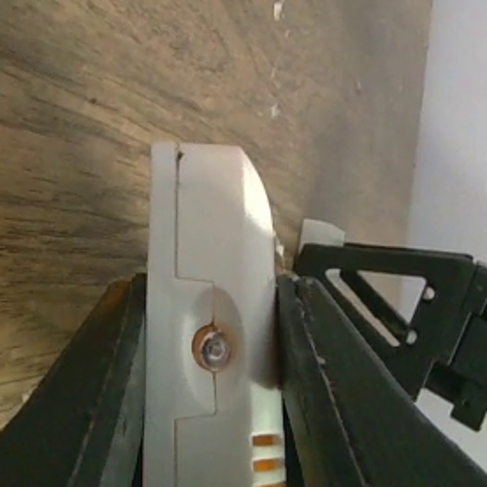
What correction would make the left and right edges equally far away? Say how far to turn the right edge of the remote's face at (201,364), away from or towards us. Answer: turn it 4° towards us
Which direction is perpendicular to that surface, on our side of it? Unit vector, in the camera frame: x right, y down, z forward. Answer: (0.13, -0.15, -0.98)
